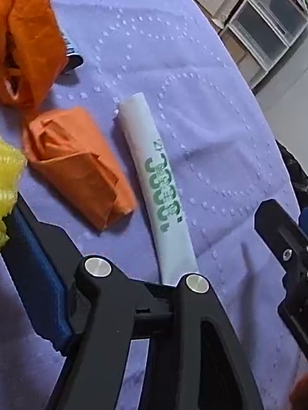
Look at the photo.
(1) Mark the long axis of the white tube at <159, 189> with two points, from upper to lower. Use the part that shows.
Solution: <129, 95> and <177, 284>
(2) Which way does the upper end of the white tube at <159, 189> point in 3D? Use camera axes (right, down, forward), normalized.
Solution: x=-0.29, y=-0.96, z=-0.01
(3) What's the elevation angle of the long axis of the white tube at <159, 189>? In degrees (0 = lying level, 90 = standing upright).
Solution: 9 deg
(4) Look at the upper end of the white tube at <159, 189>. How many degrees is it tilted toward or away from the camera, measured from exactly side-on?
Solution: 1 deg away from the camera
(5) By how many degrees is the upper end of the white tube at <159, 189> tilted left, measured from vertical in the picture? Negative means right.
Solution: 14
